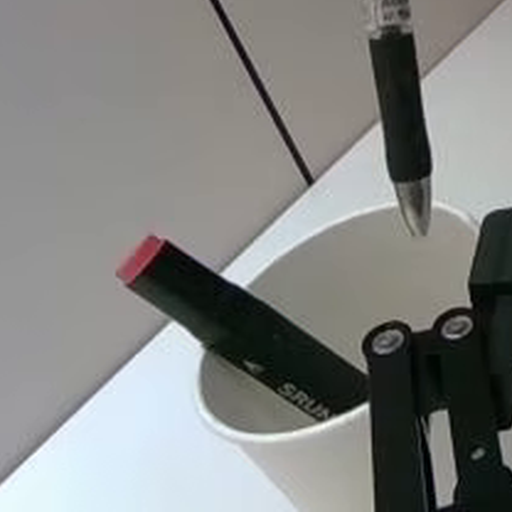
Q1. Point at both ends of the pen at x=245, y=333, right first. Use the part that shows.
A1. x=358, y=410 and x=130, y=254

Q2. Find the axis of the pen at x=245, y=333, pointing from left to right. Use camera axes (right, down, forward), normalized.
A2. [0.79, 0.60, 0.15]

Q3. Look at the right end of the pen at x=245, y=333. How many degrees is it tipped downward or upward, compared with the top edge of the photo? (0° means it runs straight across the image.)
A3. 34 deg downward

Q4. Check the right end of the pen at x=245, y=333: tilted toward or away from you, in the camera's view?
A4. away from me

